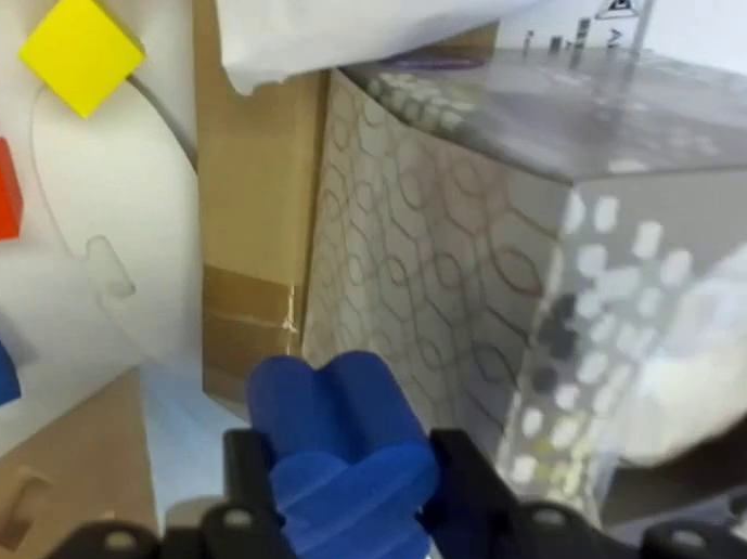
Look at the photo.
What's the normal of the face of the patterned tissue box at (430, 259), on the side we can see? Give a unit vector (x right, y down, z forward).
(-0.92, 0.06, -0.39)
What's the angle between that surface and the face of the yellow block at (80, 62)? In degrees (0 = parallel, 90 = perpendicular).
80°
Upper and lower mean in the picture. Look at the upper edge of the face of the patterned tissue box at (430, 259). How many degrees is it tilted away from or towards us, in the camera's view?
towards us by 6°
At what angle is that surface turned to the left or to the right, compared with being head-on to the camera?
to the left by 63°
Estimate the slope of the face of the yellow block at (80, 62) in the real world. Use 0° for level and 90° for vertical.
15°
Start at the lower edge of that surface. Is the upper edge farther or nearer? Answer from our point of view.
nearer
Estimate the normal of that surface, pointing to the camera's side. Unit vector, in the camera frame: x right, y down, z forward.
(0.17, 0.64, -0.75)
